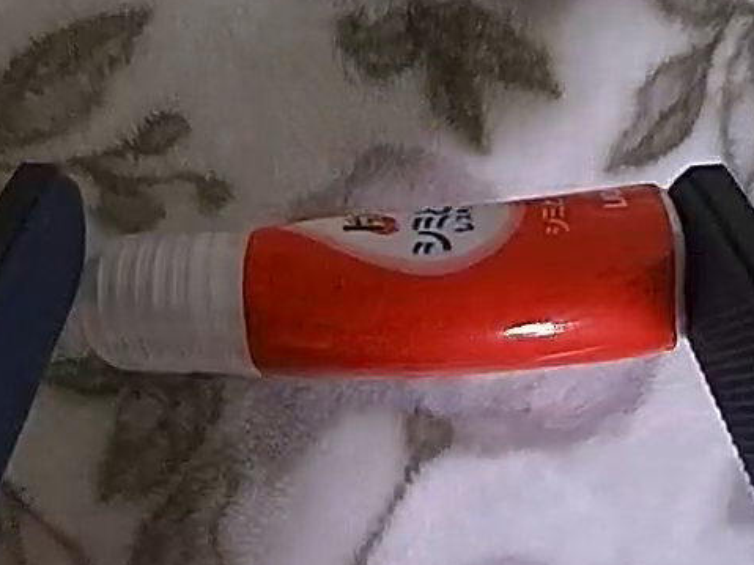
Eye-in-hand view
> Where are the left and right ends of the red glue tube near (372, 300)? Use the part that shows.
(55, 306) and (686, 268)
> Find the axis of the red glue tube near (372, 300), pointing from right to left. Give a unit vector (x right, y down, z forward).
x=-0.98, y=0.07, z=0.20
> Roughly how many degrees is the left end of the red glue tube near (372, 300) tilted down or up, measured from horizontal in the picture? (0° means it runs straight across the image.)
3° down
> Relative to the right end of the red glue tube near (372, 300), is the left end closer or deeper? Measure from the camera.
Deeper
